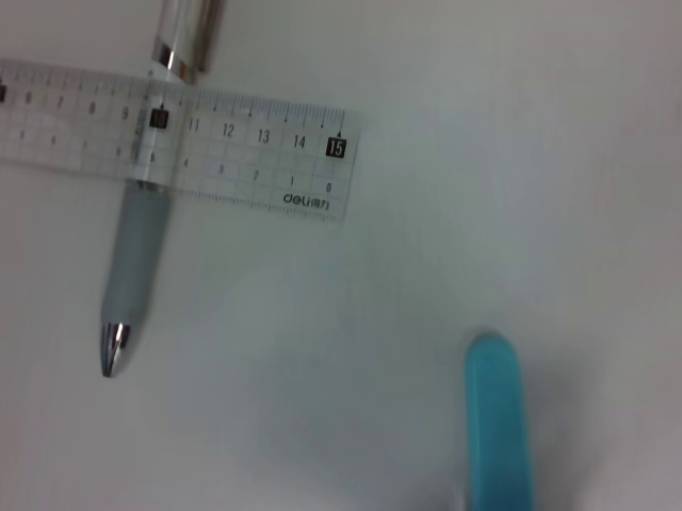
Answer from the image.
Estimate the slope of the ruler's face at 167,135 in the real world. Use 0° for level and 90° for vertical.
8°
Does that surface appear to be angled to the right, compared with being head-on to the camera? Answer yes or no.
no
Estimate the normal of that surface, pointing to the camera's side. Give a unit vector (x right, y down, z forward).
x=-0.20, y=-0.04, z=-0.98
